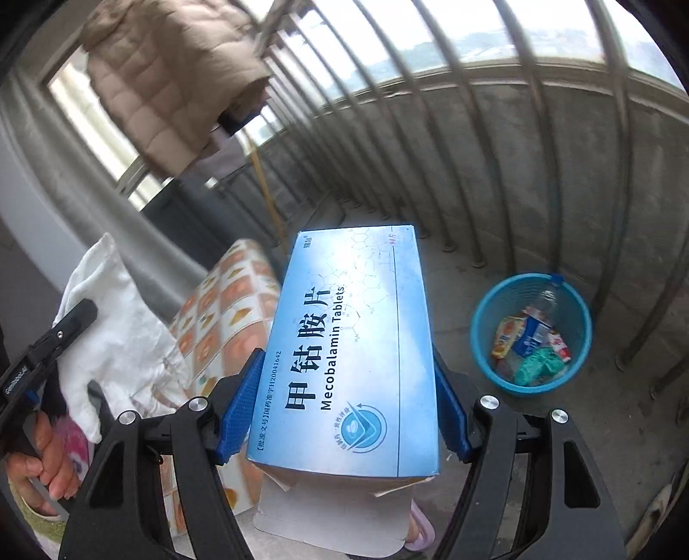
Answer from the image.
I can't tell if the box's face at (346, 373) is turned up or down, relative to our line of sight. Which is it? up
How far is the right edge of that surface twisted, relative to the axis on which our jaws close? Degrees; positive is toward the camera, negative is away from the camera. 10
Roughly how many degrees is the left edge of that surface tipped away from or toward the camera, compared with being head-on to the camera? away from the camera by 10 deg
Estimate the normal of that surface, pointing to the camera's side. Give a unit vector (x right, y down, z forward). (-0.16, -0.68, -0.71)
